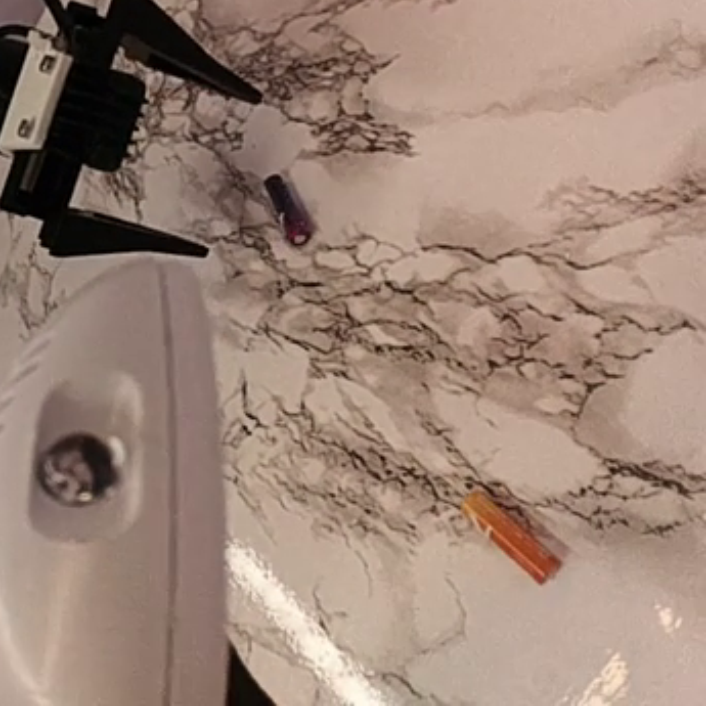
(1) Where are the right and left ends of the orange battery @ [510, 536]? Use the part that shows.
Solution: [554, 574] and [466, 498]
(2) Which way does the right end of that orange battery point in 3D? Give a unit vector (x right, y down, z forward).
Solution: x=0.66, y=0.50, z=-0.56
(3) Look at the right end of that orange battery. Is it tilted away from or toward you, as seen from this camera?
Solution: toward
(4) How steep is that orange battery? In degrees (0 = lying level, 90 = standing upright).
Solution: 2 degrees
